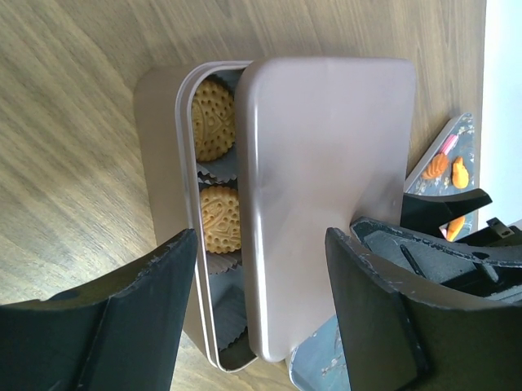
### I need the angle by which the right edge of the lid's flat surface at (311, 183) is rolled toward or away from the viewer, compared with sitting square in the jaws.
41° away

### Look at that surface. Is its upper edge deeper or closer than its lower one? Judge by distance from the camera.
closer

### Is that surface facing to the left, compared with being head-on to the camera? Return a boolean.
false

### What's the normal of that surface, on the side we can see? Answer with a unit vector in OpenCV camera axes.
x=0.65, y=0.24, z=-0.72

